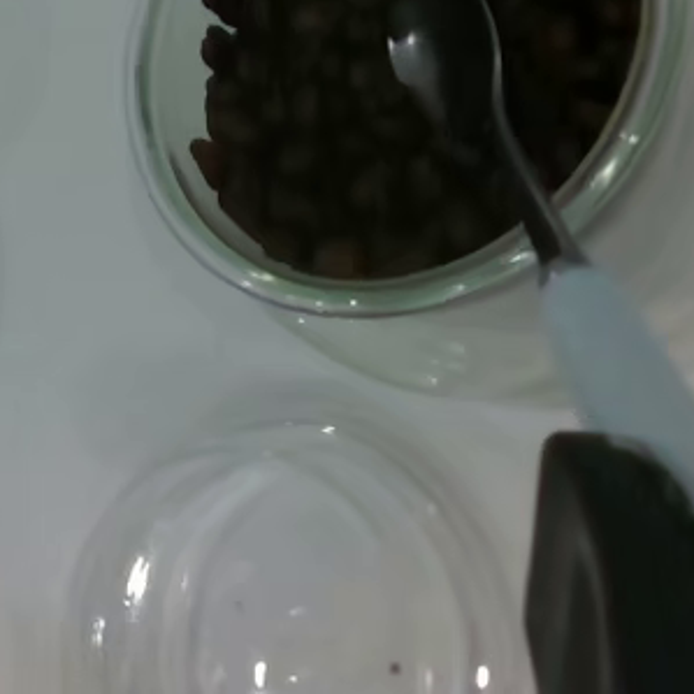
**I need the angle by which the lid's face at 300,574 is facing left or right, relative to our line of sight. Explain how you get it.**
Normal (right, down, forward): (-0.39, -0.14, -0.91)
Result: left by 25°

